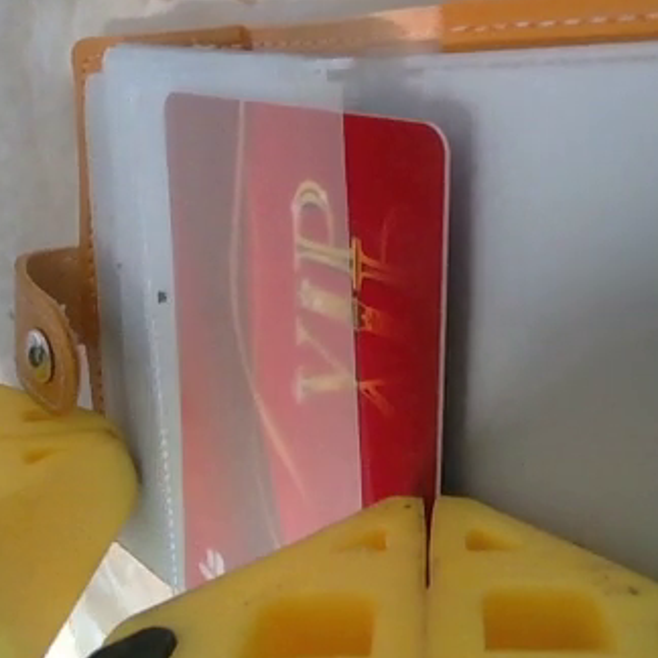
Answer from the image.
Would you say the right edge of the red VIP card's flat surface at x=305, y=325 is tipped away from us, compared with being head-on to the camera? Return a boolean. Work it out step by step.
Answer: Normal (right, down, forward): [-0.76, 0.19, -0.62]
Result: false
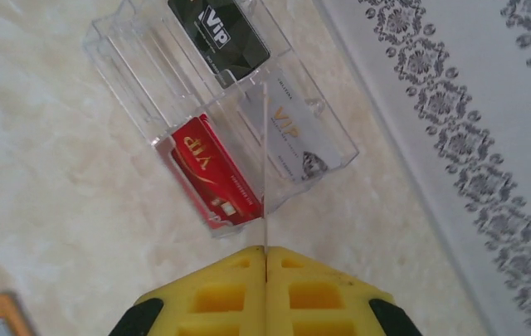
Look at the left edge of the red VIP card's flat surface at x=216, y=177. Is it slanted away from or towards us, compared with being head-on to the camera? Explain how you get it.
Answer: Normal (right, down, forward): [-0.36, 0.40, -0.84]
Result: away
